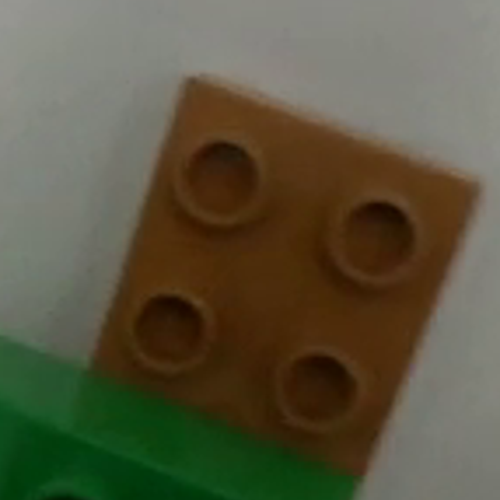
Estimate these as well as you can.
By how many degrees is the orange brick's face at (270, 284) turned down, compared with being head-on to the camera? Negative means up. 6
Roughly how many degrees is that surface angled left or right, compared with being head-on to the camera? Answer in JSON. {"direction": "left", "degrees": 3}
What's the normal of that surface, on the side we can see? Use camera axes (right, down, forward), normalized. (-0.07, 0.08, -0.99)
